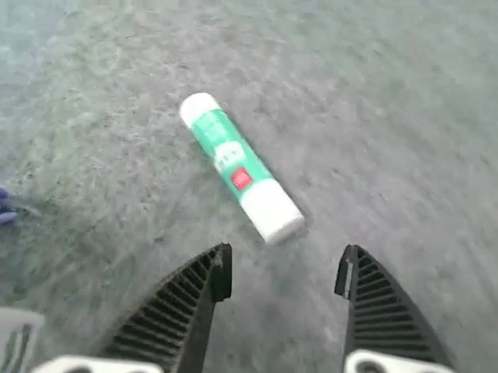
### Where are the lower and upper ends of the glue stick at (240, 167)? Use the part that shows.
(287, 235) and (190, 95)

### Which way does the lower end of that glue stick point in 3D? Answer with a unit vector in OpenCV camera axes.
[0.51, 0.75, -0.41]

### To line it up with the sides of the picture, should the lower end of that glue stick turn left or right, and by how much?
Turn it 35 degrees left

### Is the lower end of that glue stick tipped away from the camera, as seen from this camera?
No

